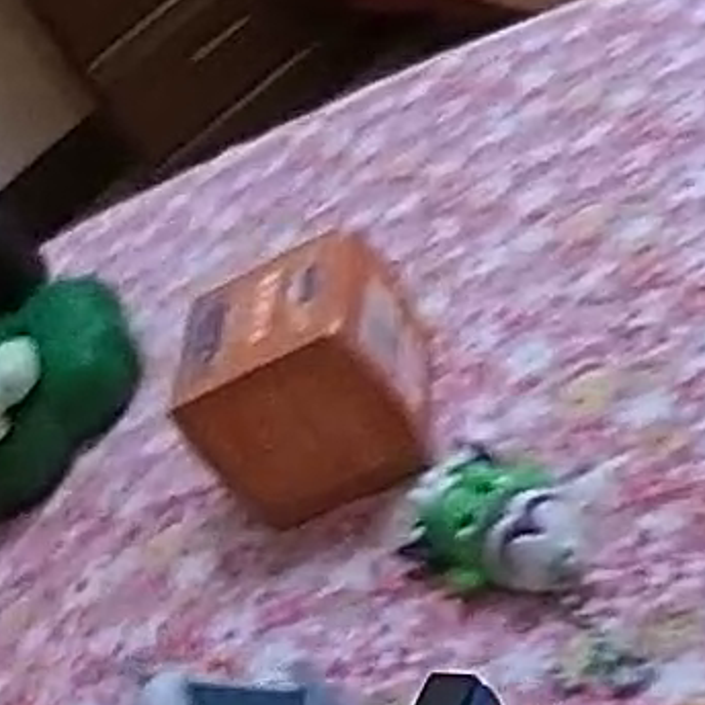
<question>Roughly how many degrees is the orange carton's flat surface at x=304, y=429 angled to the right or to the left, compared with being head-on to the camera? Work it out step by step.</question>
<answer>Normal (right, down, forward): x=-0.05, y=0.58, z=-0.81
Result: To the left by 5 deg</answer>
